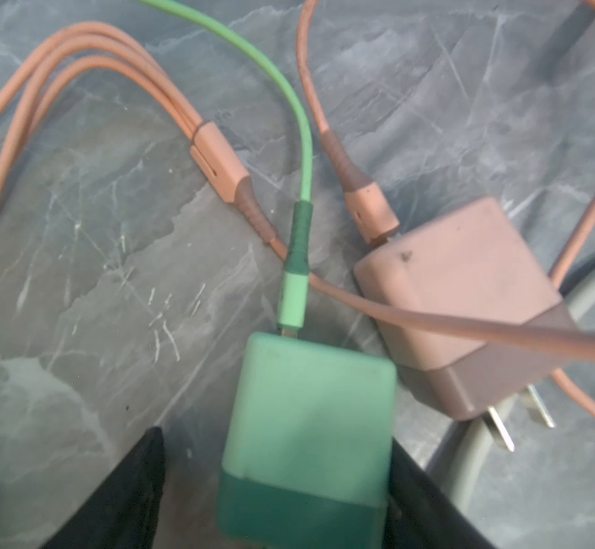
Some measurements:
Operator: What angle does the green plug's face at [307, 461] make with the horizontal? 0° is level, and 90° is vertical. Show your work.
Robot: Normal (right, down, forward): x=0.07, y=-0.18, z=-0.98
Up: x=0.09, y=-0.14, z=-0.99
Result: 3 degrees
